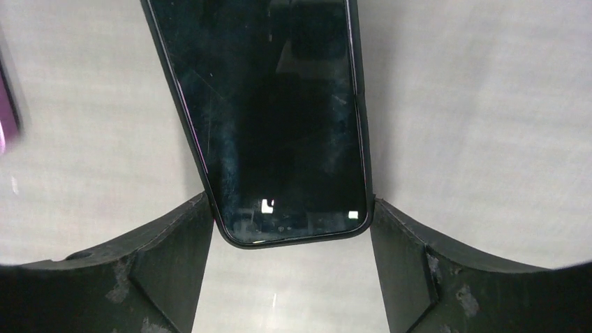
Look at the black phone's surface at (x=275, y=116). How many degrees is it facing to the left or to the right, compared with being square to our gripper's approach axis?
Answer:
left by 1°
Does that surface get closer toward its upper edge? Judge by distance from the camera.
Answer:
yes
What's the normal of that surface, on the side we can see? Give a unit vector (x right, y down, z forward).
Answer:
[-0.03, 0.38, -0.92]
